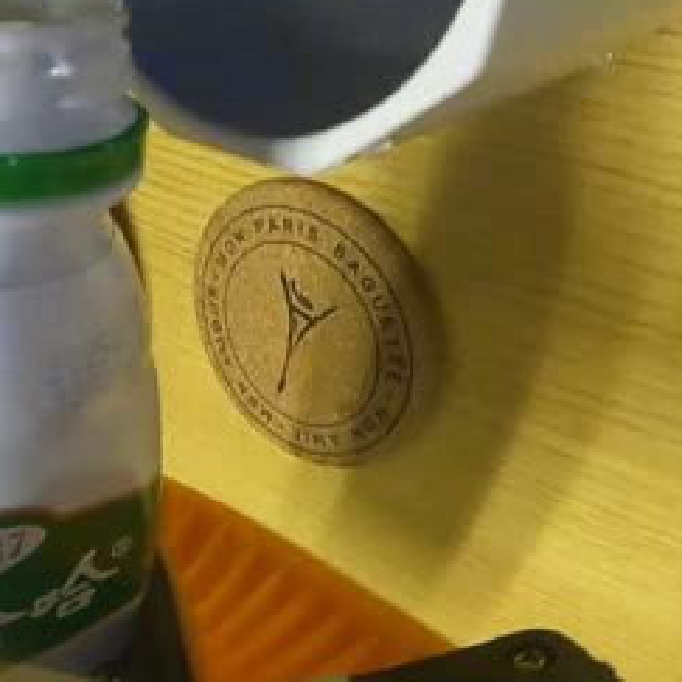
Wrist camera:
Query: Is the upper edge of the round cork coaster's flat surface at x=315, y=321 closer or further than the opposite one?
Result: Closer
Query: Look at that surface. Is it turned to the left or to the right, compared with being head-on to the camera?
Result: Left
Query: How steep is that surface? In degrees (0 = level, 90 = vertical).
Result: 1°
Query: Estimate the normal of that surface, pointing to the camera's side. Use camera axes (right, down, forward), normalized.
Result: x=-0.67, y=0.36, z=-0.65
